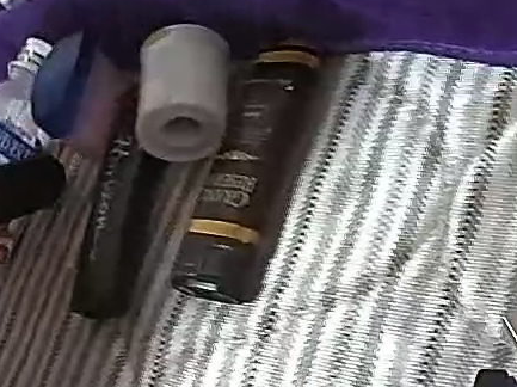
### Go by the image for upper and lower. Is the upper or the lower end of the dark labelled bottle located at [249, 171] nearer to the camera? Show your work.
Ends: upper [293, 43]; lower [213, 302]
Axis, lower to upper (right, down, forward): (0.27, -0.89, 0.37)
Result: lower

